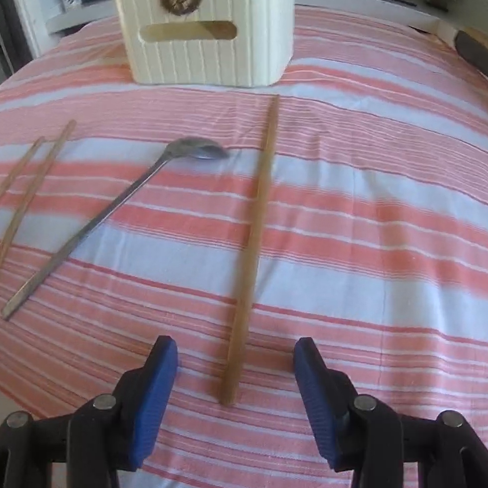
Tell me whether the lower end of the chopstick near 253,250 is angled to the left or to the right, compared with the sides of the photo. to the left
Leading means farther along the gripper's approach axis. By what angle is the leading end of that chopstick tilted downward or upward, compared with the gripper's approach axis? 43° upward
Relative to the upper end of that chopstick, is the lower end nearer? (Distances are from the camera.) yes
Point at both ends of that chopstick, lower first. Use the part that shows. 226,405 and 276,95
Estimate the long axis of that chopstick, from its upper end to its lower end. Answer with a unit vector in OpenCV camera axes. x=-0.15, y=0.81, z=-0.57
